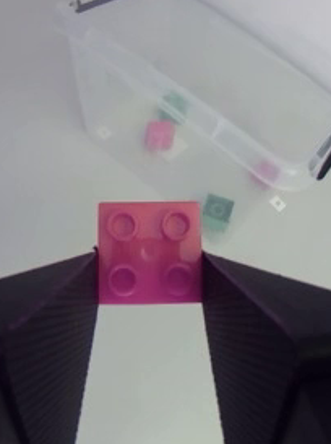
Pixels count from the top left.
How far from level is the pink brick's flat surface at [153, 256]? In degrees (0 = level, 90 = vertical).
27 degrees
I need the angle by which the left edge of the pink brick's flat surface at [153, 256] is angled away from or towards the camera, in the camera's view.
Towards by 2 degrees
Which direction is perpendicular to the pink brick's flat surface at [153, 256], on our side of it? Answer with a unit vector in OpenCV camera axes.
(0.06, -0.03, -1.00)
